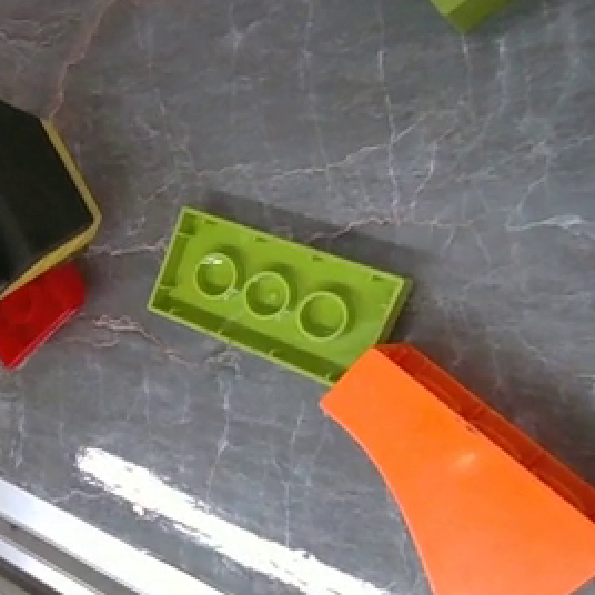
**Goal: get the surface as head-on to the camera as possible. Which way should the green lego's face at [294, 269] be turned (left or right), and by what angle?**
Turn it 25 degrees right

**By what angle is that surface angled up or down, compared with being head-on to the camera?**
3 degrees down

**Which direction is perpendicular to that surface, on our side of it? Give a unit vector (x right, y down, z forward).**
[-0.42, 0.08, -0.91]

